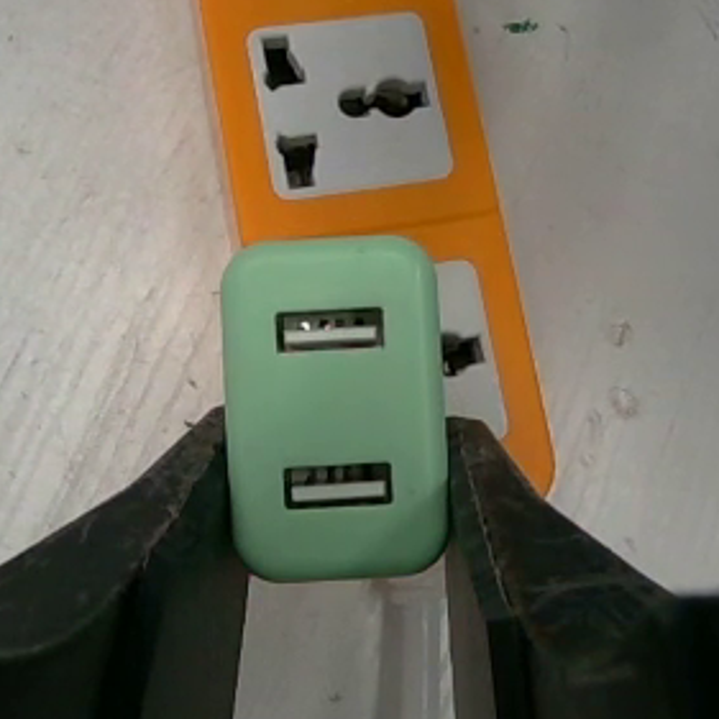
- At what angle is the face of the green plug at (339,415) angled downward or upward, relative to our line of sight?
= 1° upward
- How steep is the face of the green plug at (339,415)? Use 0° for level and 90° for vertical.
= 8°
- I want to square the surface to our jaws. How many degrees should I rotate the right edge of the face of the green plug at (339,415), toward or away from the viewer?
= turn it 4° toward the viewer
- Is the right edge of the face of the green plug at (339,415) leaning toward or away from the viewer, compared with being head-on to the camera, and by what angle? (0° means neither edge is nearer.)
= 1° away from the viewer
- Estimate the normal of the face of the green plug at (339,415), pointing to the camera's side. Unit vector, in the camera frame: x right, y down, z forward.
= (0.03, -0.07, -1.00)
